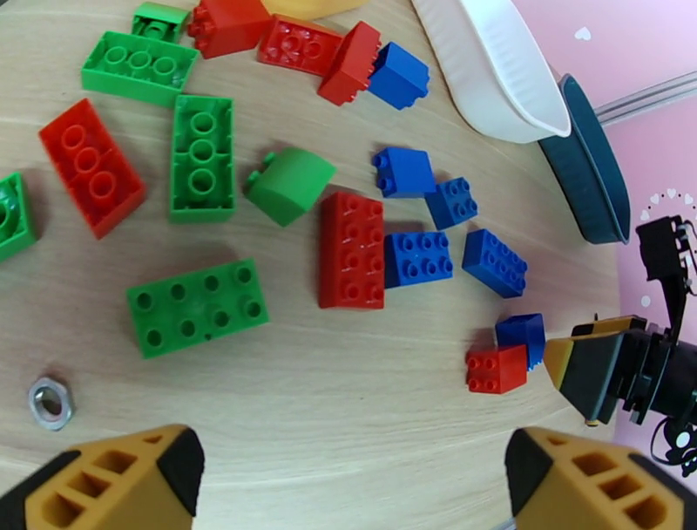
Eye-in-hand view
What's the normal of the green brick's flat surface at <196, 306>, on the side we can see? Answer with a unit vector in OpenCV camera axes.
x=0.54, y=-0.17, z=-0.83
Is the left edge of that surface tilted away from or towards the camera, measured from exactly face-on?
Towards.
